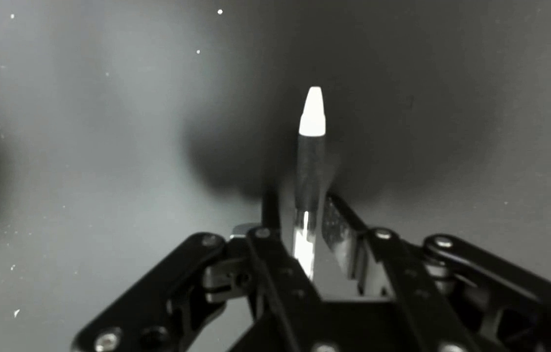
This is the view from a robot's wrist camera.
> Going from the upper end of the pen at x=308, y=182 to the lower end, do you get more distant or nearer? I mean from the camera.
more distant
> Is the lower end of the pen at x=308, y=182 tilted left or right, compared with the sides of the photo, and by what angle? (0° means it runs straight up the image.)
left by 4°
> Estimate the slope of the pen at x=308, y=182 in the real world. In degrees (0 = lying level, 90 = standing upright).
0°
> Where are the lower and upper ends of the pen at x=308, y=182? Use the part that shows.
x=301, y=277 and x=315, y=86
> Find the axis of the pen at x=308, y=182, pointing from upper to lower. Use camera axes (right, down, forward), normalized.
(-0.04, 0.93, 0.37)
